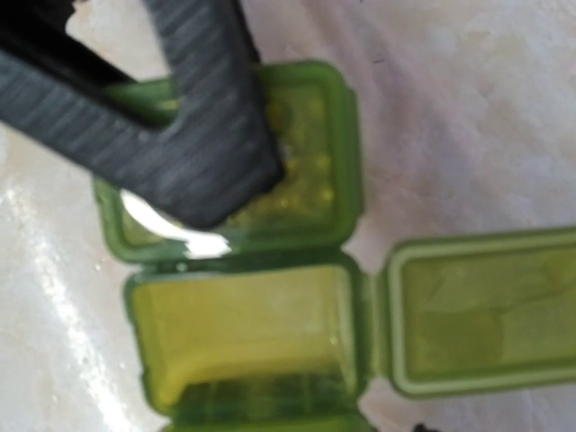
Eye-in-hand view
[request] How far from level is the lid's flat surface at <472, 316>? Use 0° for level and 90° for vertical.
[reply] 22°.
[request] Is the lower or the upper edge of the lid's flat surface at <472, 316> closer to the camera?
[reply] Upper.
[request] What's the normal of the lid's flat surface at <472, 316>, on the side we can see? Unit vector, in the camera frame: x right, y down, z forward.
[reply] (-0.11, 0.13, -0.99)
